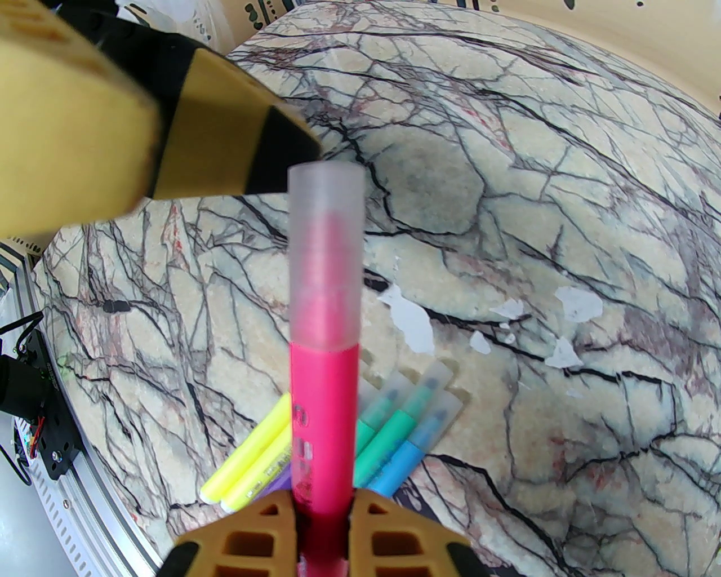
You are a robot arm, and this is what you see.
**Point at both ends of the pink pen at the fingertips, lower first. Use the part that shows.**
(323, 576) and (326, 161)

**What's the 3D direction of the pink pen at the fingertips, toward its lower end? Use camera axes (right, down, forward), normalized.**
(-0.02, 1.00, 0.10)

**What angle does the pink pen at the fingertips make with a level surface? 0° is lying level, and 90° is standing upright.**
30 deg

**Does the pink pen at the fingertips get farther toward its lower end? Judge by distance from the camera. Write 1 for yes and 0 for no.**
1

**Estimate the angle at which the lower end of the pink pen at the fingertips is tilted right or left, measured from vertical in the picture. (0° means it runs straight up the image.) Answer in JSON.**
{"direction": "none", "degrees": 0}

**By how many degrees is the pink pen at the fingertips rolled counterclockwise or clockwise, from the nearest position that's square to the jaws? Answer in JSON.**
{"direction": "clockwise", "degrees": 1}

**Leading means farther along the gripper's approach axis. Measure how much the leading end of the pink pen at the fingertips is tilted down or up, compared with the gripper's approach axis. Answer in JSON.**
{"direction": "up", "degrees": 69}

